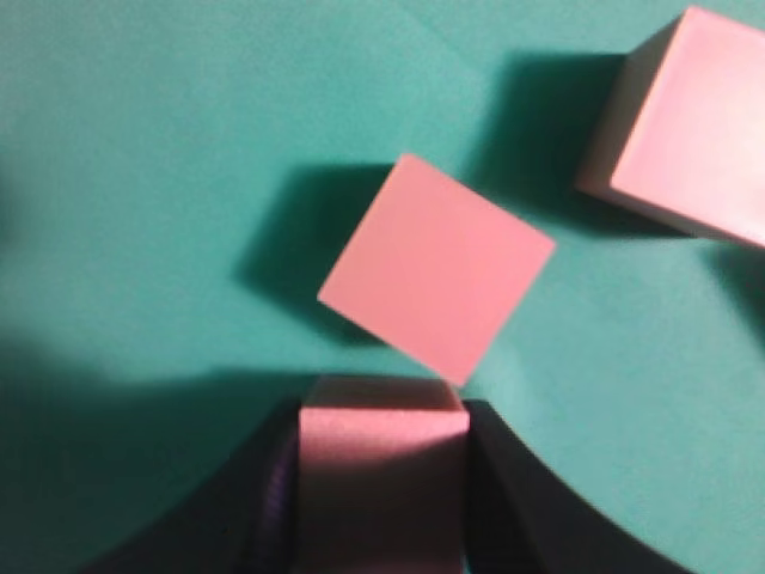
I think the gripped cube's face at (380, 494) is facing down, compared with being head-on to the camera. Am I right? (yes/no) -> Yes.
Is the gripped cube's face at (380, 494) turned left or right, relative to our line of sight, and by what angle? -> Left by 1 deg.
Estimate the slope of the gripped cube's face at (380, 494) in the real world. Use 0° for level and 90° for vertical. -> 5 deg.
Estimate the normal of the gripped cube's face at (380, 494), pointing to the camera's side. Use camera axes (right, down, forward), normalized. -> [-0.01, 0.10, -0.99]
